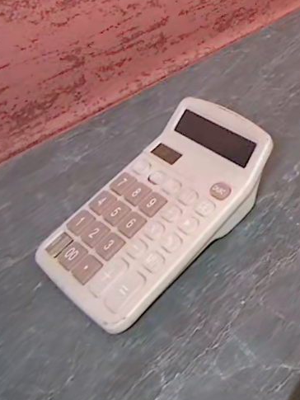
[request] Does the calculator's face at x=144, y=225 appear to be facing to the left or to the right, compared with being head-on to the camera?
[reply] To the left.
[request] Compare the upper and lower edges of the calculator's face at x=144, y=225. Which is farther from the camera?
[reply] The upper edge.
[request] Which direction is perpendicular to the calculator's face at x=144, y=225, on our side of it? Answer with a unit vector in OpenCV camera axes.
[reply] [-0.50, -0.61, -0.62]
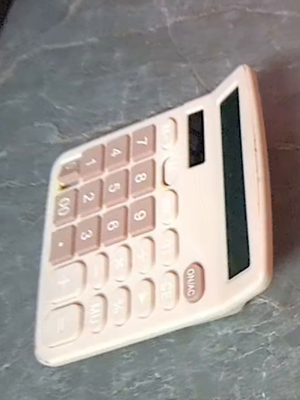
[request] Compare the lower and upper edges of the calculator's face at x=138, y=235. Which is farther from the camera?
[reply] The upper edge.
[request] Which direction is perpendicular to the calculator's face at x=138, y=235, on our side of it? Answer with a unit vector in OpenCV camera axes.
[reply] [-0.64, -0.36, -0.68]
